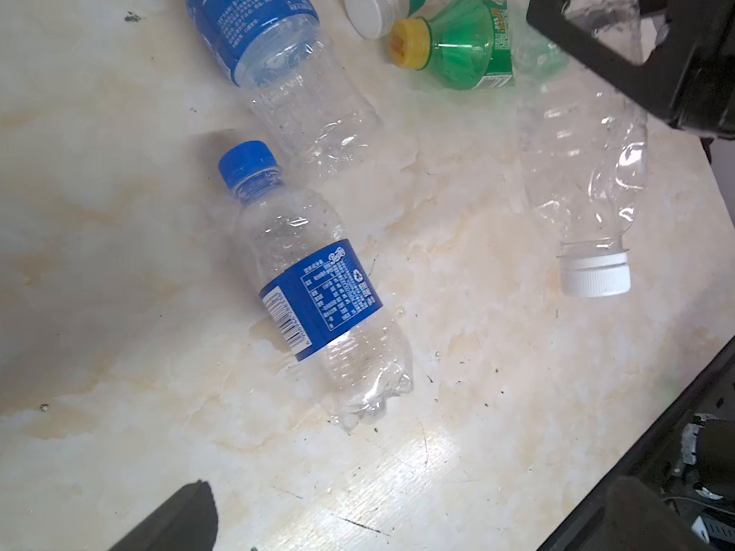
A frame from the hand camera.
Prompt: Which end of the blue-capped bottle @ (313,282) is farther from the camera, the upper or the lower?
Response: Upper

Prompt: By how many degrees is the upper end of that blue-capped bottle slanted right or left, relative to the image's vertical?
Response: 31 degrees left

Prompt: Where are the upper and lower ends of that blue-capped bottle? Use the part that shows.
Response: (234,147) and (388,408)

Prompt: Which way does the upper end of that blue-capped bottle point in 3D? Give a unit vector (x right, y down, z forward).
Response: [-0.54, -0.82, 0.19]

